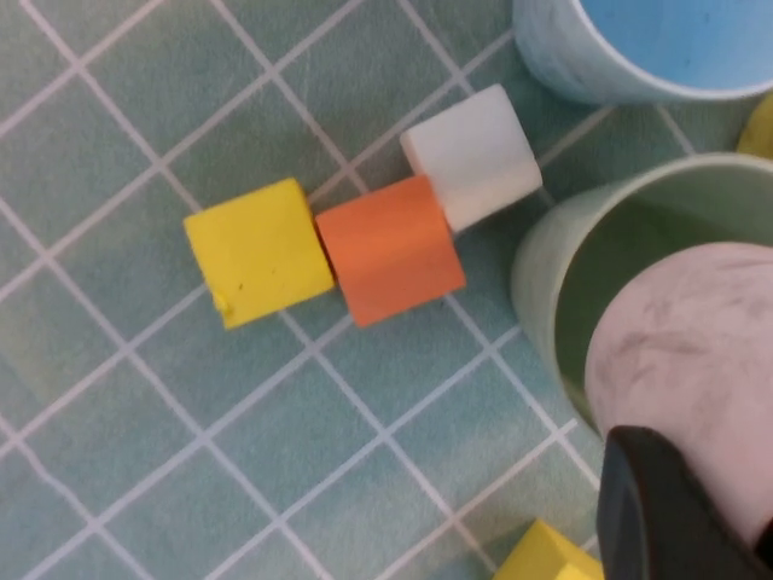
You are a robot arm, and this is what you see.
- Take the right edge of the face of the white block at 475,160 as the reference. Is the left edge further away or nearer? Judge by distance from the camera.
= nearer
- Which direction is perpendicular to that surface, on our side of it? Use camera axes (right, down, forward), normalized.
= [0.11, 0.03, -0.99]
